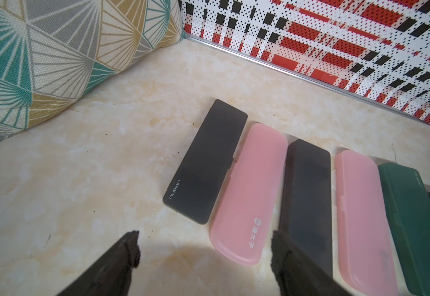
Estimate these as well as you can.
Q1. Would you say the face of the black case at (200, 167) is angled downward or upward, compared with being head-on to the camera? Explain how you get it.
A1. Normal (right, down, forward): x=0.24, y=-0.41, z=-0.88
Result: upward

